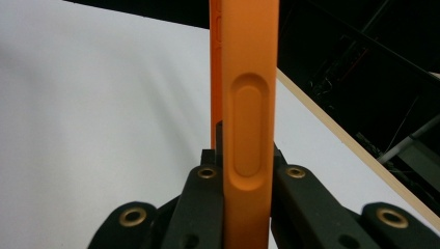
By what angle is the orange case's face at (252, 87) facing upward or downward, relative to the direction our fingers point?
1° upward
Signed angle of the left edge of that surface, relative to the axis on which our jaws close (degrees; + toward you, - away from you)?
-3
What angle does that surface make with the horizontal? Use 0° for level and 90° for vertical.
69°
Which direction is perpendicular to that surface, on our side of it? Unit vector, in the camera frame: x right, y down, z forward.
[-0.05, 0.29, -0.96]
